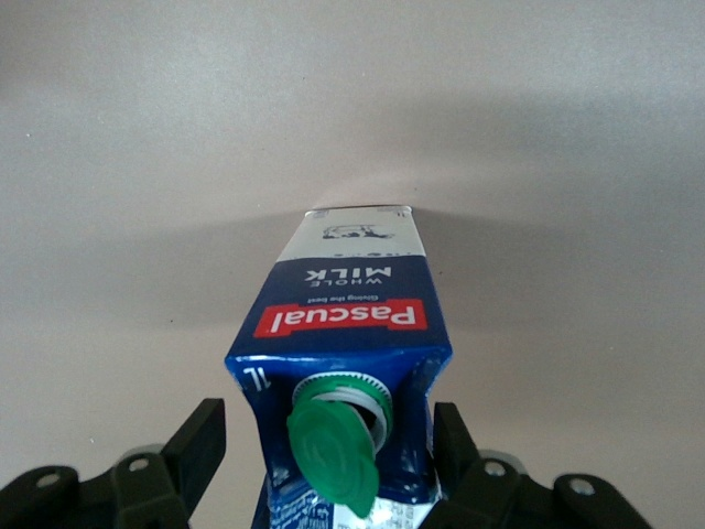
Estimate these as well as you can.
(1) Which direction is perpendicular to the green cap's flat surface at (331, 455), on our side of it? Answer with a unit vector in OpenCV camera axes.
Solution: [-0.46, 0.14, -0.88]
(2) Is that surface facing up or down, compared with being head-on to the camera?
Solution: down
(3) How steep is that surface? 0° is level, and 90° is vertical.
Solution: 28°
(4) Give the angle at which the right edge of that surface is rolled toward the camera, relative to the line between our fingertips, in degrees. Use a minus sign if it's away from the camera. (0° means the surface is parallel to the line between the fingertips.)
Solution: 27
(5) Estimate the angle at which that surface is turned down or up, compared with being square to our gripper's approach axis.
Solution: down by 4°
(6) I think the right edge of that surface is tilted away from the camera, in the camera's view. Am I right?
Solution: no
